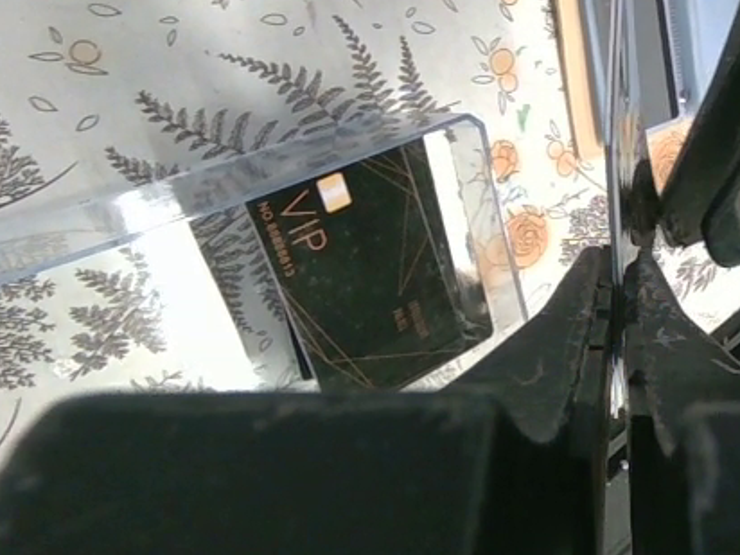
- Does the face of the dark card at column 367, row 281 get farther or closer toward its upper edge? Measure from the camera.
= closer
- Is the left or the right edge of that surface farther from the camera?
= right
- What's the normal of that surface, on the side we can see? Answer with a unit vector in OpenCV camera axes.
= x=0.46, y=0.18, z=-0.87
